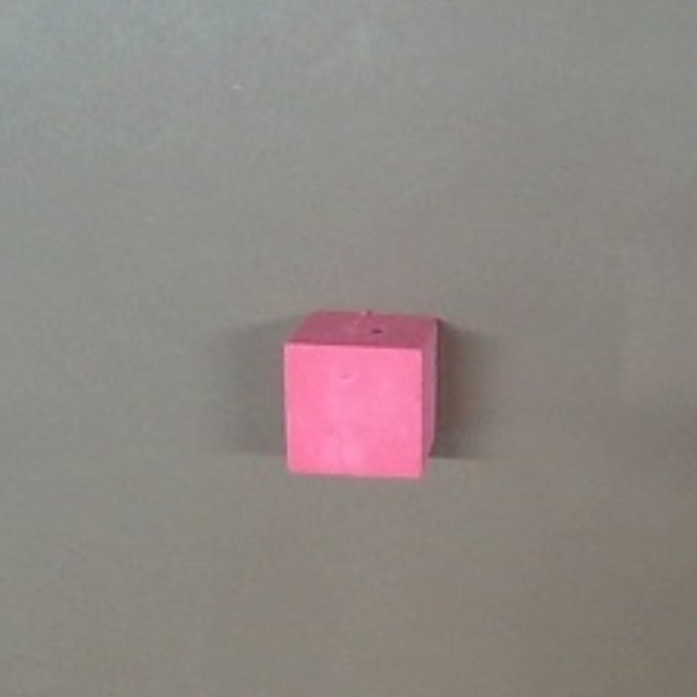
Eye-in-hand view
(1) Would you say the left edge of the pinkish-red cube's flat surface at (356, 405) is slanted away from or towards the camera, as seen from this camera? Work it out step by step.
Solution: Normal (right, down, forward): (-0.18, 0.24, -0.95)
Result: away from the camera
